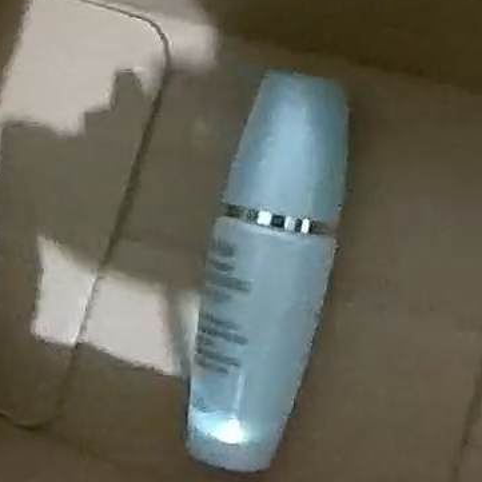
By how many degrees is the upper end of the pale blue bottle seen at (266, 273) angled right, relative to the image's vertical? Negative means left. 12
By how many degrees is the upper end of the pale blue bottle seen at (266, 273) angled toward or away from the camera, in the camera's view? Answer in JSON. {"direction": "toward", "degrees": 4}
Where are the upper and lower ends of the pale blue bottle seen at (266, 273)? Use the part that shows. (306, 74) and (224, 469)
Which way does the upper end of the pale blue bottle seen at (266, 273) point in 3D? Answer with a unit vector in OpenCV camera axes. [0.21, -0.98, -0.03]
